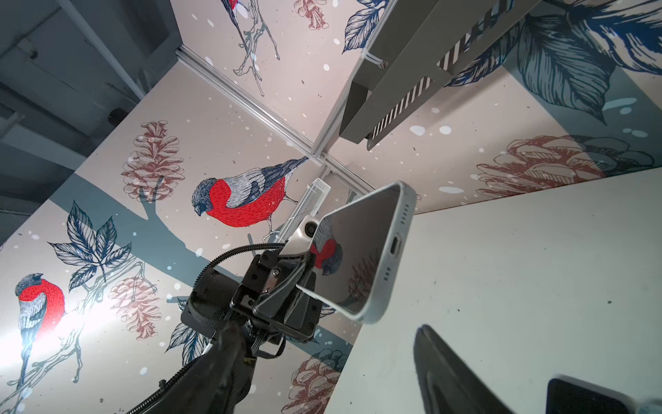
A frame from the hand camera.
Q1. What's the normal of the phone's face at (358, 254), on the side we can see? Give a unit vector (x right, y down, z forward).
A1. x=-0.88, y=-0.42, z=-0.23

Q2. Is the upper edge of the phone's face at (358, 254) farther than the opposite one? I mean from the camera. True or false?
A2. True.

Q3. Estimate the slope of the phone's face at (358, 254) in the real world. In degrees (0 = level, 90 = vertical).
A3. 9 degrees.

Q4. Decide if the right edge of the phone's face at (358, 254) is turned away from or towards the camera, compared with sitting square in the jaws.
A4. Towards.

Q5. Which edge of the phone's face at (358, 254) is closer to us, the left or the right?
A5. Right.

